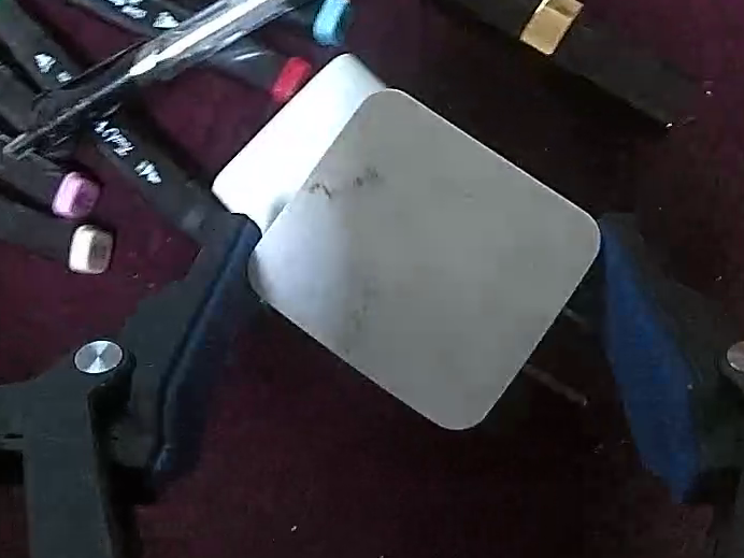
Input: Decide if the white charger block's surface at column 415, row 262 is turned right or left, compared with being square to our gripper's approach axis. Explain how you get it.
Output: Normal (right, down, forward): x=-0.19, y=0.02, z=-0.98
Fingers: x=0.06, y=-0.55, z=0.83
Result: Left
